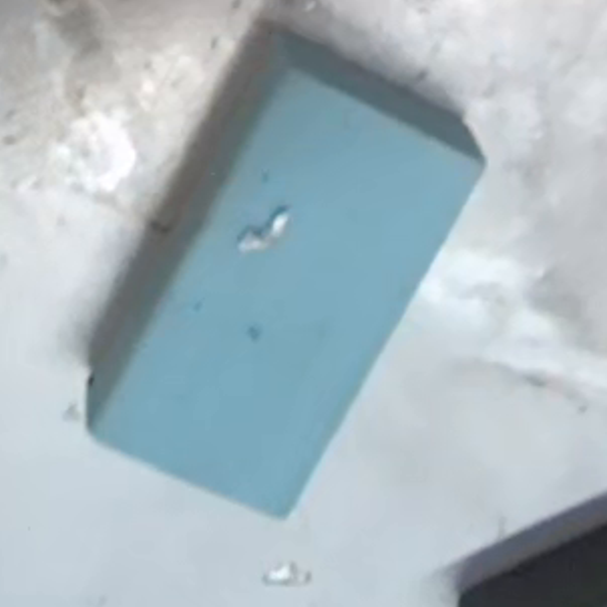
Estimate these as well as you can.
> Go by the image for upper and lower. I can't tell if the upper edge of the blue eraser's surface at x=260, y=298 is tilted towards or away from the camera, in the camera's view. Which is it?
Towards the camera
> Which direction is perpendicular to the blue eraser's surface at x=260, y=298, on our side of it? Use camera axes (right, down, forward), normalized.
[0.11, 0.57, -0.81]
